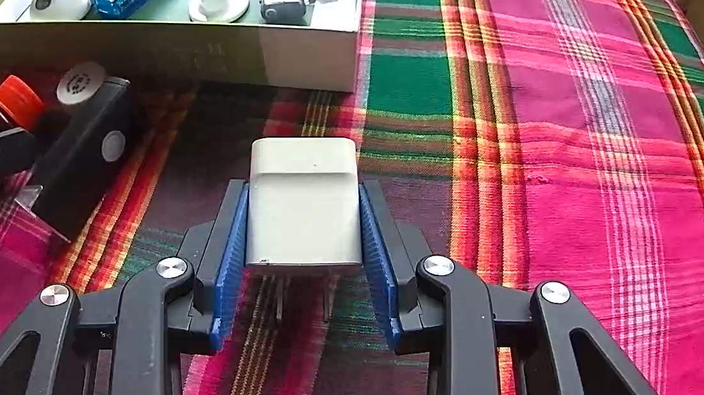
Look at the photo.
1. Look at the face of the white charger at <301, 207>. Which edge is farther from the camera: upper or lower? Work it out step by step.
Normal (right, down, forward): [0.10, -0.37, -0.92]
Result: upper
